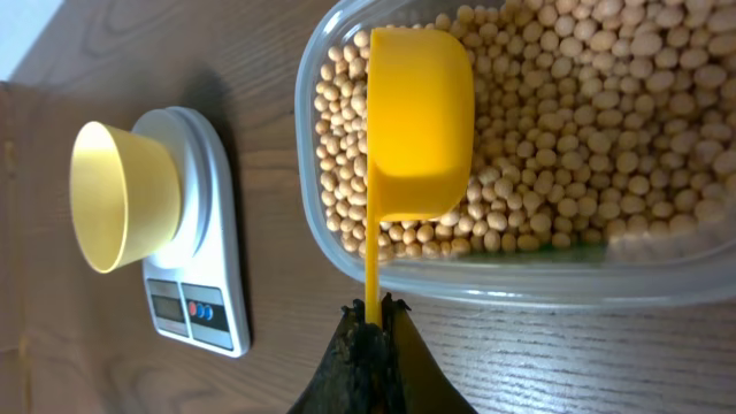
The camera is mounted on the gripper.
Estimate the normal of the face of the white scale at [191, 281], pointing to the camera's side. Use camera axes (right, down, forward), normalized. (-0.58, 0.17, -0.80)
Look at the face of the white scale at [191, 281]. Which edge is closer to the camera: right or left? right
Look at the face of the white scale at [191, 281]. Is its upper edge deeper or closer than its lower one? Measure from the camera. closer
